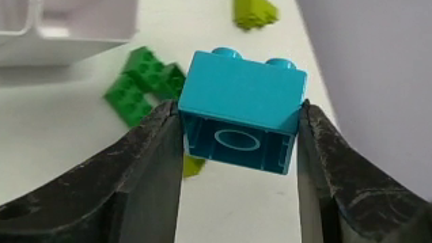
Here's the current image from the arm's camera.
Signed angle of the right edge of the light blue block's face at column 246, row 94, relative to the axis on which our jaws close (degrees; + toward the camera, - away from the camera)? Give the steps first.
Normal (right, down, forward): x=-0.01, y=-0.44, z=-0.90
Line between the fingertips: x=1.00, y=0.01, z=-0.09
Result: -4
